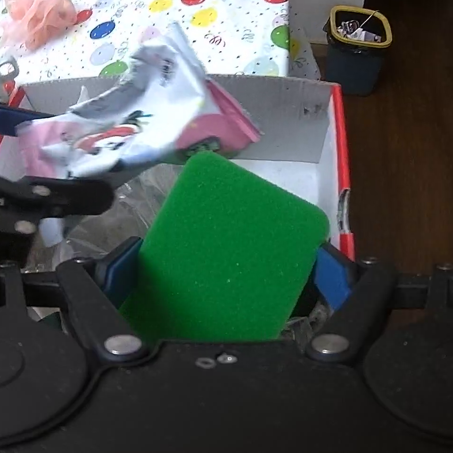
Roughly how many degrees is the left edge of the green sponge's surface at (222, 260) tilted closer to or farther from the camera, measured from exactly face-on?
2° closer.
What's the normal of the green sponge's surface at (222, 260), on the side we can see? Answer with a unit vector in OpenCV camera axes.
x=0.04, y=-0.06, z=-1.00
